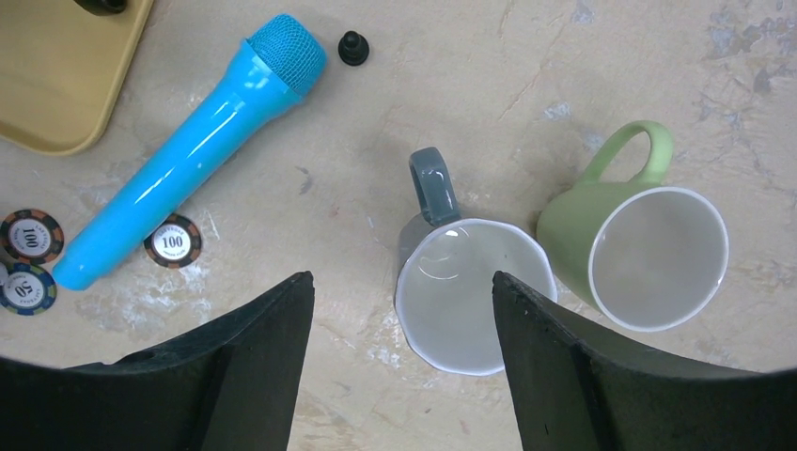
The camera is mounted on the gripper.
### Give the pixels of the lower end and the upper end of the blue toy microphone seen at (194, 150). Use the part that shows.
(63, 287) and (309, 31)

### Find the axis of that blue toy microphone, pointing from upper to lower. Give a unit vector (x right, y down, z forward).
[-0.74, 0.65, 0.17]

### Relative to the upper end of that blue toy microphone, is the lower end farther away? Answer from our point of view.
yes

